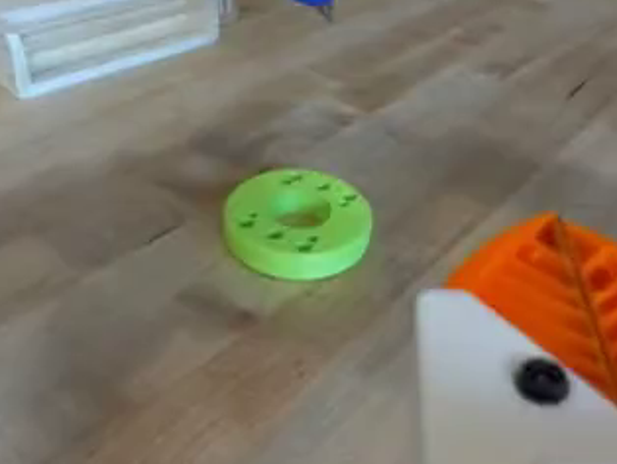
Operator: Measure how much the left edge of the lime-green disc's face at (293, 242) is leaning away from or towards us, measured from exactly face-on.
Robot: towards by 3°
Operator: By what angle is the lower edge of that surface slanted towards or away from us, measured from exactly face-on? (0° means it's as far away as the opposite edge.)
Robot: towards by 50°
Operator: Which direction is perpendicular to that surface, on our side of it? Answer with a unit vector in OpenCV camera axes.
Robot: [0.05, -0.78, -0.63]
